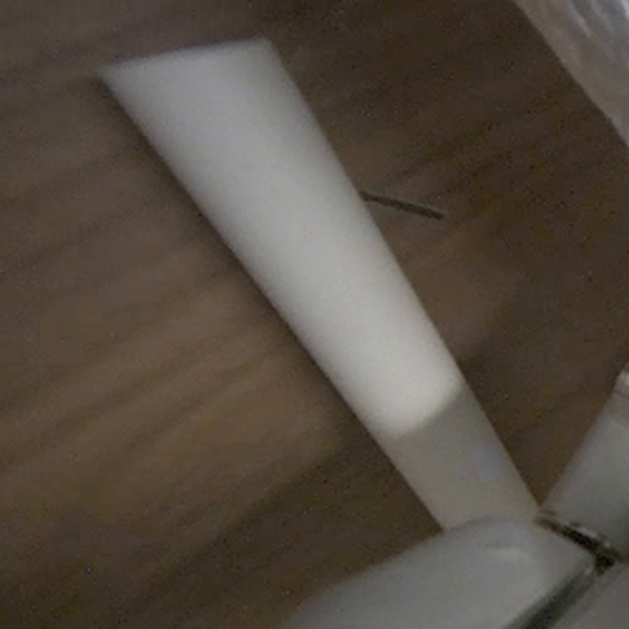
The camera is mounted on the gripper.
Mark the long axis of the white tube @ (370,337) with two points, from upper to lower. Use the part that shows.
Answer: (179,51) and (501,534)
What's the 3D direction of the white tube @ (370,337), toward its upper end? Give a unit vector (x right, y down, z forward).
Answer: [-0.47, -0.86, -0.21]
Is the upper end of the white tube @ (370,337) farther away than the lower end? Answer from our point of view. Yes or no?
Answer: no
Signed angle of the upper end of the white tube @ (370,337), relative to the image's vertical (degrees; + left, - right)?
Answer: 34
